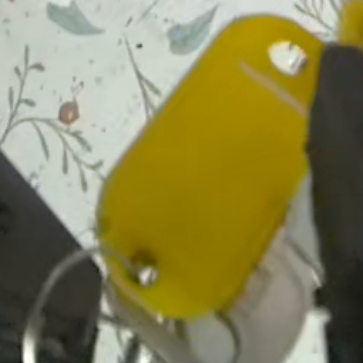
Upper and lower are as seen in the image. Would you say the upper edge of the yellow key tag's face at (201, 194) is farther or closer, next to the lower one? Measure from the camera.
Farther.

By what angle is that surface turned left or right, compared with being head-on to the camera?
10 deg left.

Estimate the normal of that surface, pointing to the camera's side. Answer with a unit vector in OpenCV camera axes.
[-0.18, -0.39, -0.90]

